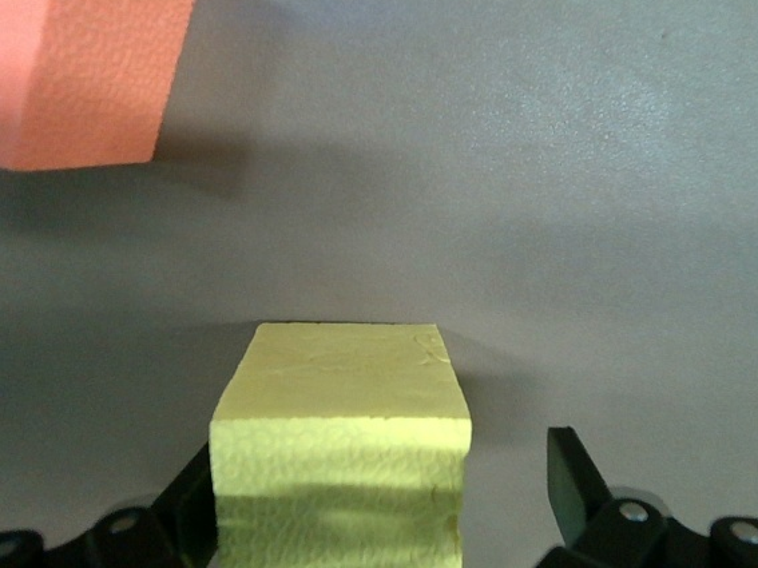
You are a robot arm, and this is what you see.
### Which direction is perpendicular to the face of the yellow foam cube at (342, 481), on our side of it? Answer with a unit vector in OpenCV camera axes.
(-0.02, 0.26, -0.97)

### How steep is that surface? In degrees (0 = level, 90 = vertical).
1 degree

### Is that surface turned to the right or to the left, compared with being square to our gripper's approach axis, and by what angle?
4 degrees to the right

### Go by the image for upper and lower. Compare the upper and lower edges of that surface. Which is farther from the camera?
the lower edge

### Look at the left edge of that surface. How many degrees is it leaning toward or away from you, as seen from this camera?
4 degrees away from me

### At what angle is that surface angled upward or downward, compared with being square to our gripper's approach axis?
5 degrees downward

